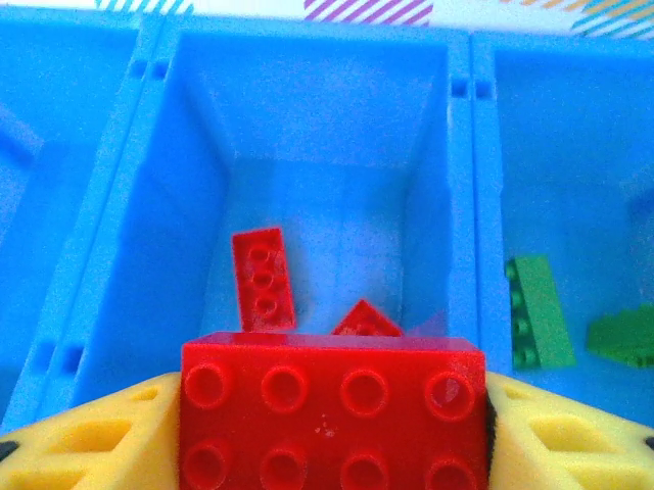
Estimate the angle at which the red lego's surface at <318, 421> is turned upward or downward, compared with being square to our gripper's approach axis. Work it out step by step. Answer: Normal (right, down, forward): x=-0.04, y=-0.05, z=-1.00
Fingers: x=-0.01, y=-0.44, z=0.90
Result: 29 deg upward
